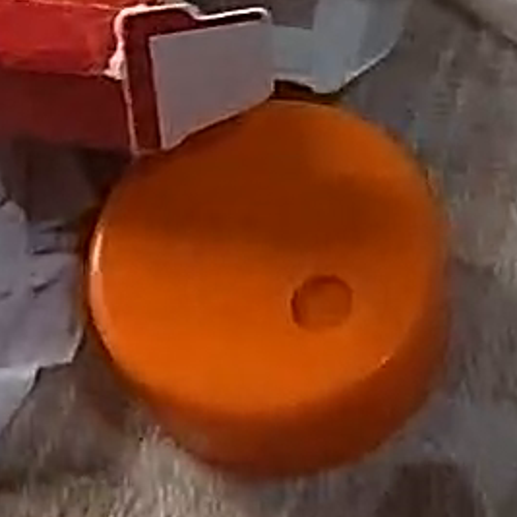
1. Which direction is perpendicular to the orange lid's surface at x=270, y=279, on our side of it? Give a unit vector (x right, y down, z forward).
x=-0.15, y=-0.37, z=-0.92
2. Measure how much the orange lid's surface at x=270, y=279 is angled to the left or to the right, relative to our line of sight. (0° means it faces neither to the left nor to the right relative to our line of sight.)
9 degrees to the left
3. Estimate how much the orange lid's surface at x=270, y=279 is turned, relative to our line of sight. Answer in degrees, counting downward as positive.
-21
